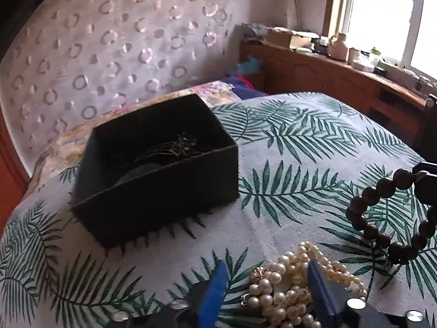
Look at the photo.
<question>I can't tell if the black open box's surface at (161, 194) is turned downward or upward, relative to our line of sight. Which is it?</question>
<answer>Down.</answer>
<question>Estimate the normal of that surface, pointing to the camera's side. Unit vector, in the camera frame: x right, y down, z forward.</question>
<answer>[0.34, 0.58, -0.74]</answer>
